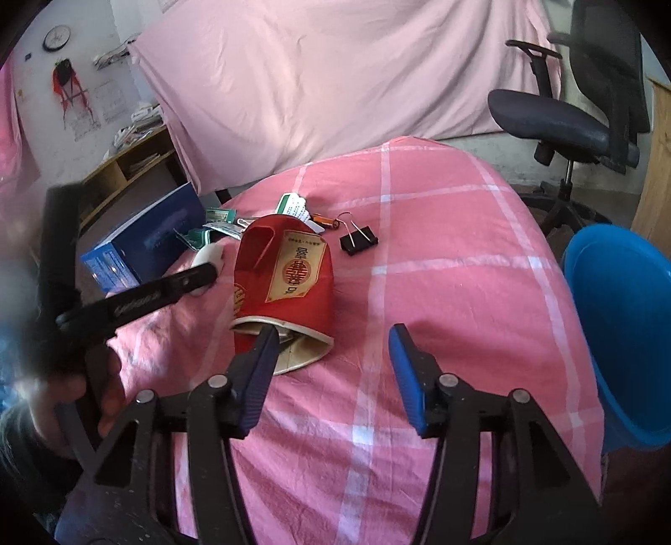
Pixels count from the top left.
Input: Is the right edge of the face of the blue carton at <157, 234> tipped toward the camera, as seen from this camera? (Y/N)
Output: N
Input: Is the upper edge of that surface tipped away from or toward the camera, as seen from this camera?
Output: Away
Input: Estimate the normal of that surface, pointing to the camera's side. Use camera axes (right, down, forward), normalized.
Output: x=0.93, y=-0.07, z=-0.36
